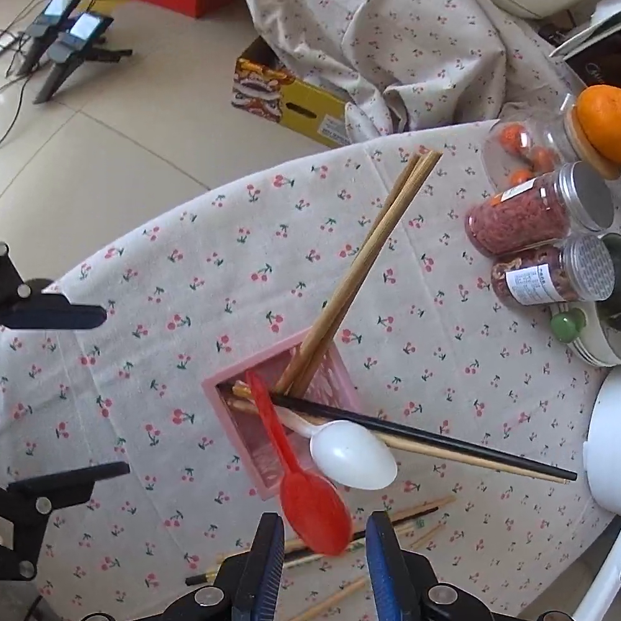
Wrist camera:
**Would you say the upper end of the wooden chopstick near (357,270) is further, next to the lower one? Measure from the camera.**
Nope.

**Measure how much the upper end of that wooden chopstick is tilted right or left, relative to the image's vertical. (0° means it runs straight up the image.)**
31 degrees right.

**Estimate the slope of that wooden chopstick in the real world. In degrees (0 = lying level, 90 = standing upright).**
57 degrees.

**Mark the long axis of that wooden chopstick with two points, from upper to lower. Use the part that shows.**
(434,149) and (284,395)

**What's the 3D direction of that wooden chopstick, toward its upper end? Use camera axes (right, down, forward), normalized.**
[0.33, -0.65, -0.69]

